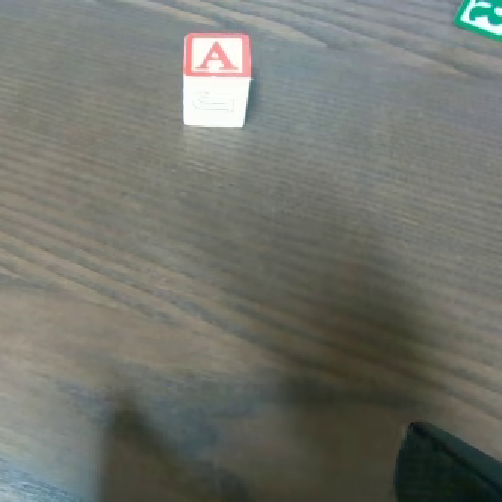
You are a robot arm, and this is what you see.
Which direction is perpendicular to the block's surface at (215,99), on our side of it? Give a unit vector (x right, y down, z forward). [-0.01, 0.85, -0.52]
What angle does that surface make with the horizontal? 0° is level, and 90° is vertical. 89°
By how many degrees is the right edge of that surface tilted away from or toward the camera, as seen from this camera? 3° toward the camera
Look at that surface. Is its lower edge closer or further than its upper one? further
